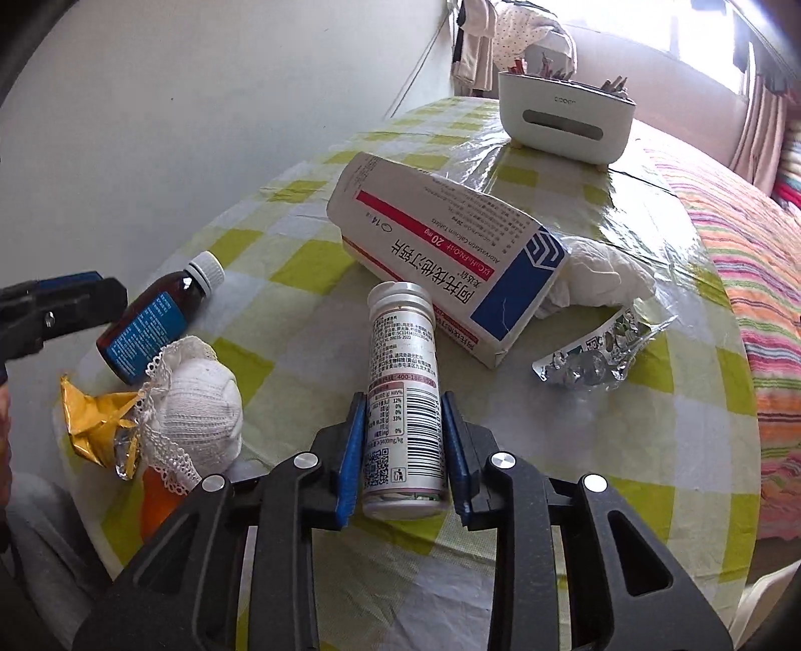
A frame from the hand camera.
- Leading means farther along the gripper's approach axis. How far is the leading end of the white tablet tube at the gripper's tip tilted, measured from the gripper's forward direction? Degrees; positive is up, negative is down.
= 32
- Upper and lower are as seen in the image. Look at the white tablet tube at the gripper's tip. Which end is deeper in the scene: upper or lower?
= The upper end.
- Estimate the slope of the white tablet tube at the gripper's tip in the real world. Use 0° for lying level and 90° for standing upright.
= 4°.
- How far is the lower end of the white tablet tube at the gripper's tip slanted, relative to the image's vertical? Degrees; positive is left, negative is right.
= -2
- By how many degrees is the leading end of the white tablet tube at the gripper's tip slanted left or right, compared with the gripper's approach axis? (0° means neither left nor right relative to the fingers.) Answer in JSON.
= {"direction": "left", "degrees": 1}
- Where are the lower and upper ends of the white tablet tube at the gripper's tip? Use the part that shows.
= <407, 521> and <400, 281>
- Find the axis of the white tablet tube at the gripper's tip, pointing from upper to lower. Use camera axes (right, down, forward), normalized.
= x=0.02, y=0.72, z=-0.70
